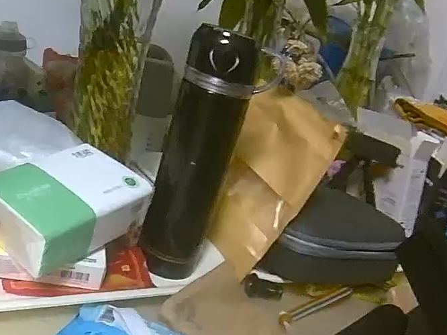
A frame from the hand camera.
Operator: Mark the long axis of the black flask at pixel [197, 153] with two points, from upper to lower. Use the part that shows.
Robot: [227, 29] and [160, 277]
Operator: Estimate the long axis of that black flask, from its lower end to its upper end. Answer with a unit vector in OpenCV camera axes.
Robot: [0.30, -0.91, -0.30]
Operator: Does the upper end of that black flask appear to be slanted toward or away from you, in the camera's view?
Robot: Toward
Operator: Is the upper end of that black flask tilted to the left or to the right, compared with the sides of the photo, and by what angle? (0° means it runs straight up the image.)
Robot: Right by 15 deg
